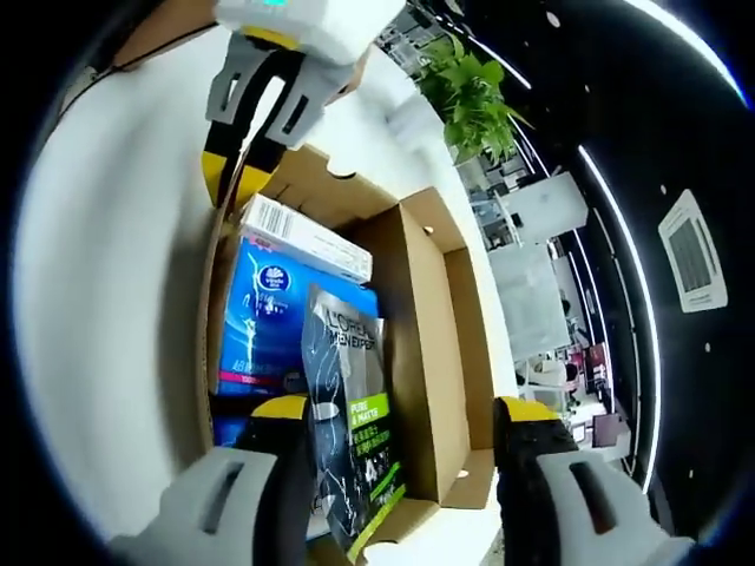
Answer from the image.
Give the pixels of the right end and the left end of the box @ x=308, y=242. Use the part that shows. x=373, y=273 and x=244, y=211
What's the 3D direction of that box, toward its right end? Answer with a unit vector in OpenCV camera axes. (0.68, 0.31, 0.66)
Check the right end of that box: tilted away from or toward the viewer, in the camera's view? away from the viewer
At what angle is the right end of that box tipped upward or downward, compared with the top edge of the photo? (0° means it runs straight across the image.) downward by 26 degrees
